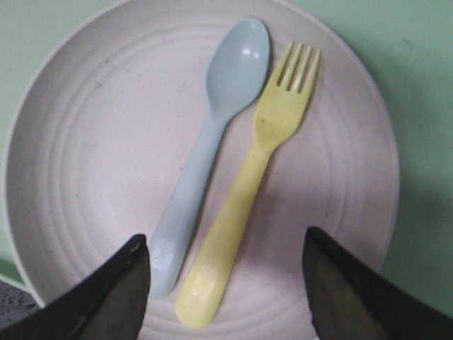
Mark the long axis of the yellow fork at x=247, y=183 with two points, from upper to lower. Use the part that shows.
x=307, y=45 and x=186, y=325
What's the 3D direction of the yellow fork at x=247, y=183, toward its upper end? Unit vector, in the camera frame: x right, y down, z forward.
x=0.40, y=-0.92, z=0.01
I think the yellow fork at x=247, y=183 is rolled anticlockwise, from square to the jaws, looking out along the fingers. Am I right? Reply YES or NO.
NO
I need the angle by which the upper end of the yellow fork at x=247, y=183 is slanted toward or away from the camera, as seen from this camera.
0 degrees
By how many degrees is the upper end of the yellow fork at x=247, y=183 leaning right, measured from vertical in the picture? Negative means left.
23
